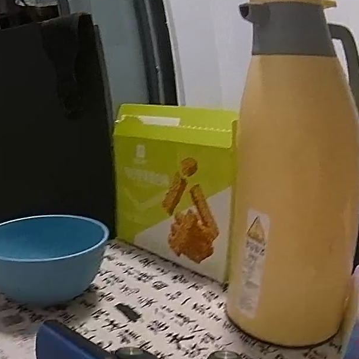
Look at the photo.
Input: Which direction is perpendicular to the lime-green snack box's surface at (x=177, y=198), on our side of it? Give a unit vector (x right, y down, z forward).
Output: (-0.66, 0.14, -0.74)
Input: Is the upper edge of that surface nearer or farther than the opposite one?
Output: Nearer.
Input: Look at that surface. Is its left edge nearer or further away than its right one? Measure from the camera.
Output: Further away.
